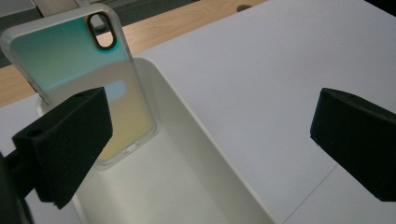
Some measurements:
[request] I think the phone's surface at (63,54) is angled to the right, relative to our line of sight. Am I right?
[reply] yes
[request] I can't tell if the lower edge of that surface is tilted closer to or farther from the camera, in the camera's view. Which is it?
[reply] farther
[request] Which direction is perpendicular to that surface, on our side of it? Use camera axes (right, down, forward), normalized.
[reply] x=0.68, y=0.56, z=-0.47
